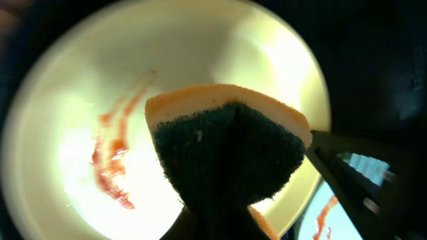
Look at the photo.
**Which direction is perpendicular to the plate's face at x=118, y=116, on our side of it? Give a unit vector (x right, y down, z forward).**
x=0.35, y=0.27, z=-0.90

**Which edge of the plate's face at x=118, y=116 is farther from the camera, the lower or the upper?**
lower

